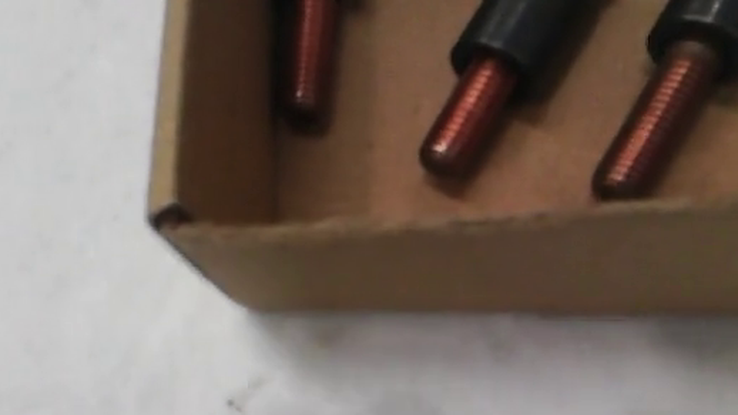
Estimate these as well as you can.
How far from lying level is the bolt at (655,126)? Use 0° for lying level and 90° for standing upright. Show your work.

Ends: upper (705,43); lower (609,203)
Axis, lower to upper (right, down, forward): x=0.52, y=-0.82, z=0.25
Up: x=-0.07, y=-0.40, z=-0.91
Result: 4°

